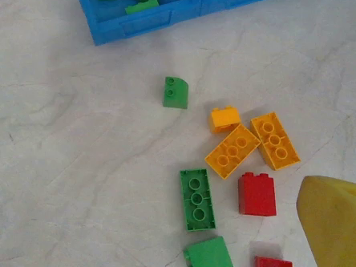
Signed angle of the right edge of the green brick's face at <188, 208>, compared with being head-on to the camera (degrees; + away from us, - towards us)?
3
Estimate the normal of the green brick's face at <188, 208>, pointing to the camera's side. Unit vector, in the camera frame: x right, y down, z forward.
[0.02, -0.28, -0.96]
